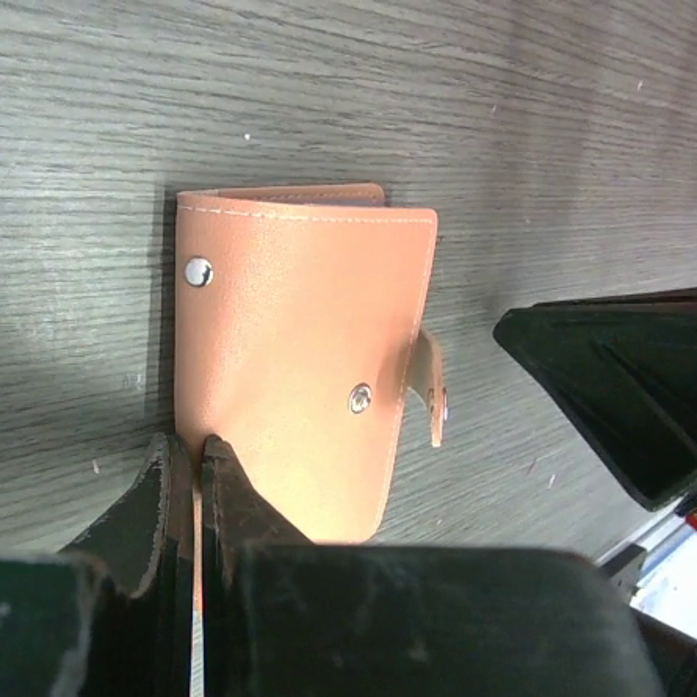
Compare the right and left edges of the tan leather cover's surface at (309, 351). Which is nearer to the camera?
The left edge
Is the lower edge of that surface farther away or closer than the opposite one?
Farther away
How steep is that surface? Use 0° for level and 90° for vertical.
6 degrees
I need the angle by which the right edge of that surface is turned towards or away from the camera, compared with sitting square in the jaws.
Away from the camera by 31 degrees
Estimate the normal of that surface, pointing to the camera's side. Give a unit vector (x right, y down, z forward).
(0.68, 0.28, -0.68)
